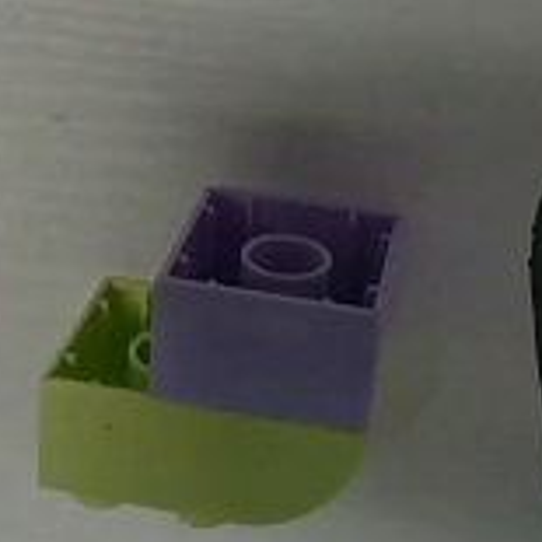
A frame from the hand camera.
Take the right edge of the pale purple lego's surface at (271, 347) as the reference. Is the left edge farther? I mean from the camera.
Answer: Yes
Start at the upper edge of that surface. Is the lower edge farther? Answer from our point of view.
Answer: Yes
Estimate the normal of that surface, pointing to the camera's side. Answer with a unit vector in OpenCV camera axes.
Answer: x=-0.20, y=0.43, z=-0.88
